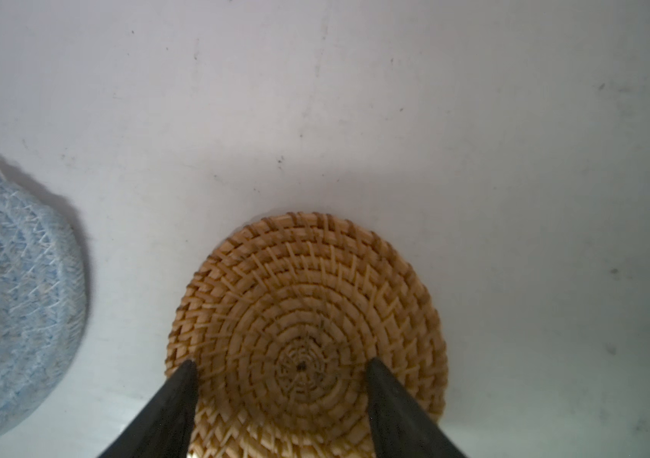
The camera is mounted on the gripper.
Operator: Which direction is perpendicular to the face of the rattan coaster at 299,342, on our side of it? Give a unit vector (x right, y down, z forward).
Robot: (0.16, -0.05, -0.99)
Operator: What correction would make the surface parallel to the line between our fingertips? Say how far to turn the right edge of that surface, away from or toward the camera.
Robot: 0 deg
